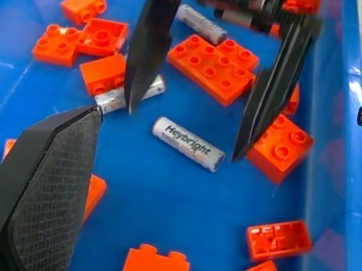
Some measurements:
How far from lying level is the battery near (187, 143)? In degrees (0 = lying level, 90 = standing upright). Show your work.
Ends: right (220, 164); left (155, 123)
Axis, left to right (right, down, forward): (0.81, 0.50, -0.32)
Up: (0.02, -0.54, -0.84)
Result: 1 degree
